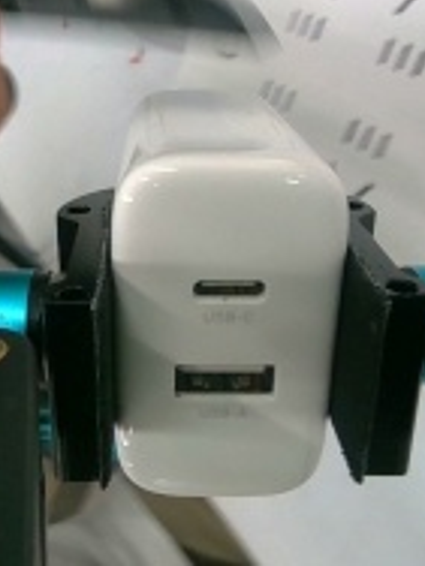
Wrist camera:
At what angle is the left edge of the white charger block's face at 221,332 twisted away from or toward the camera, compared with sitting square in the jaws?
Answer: 0°.
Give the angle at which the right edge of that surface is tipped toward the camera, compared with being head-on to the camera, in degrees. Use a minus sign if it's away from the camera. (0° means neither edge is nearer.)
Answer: -7
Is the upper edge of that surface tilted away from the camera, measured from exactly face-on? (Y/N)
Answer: N
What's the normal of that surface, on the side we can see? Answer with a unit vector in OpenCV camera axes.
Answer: [0.10, 0.40, -0.91]
